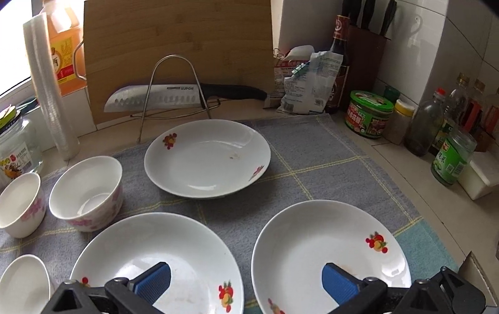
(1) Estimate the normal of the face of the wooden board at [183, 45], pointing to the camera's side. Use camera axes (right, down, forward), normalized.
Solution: [0.38, 0.30, -0.87]
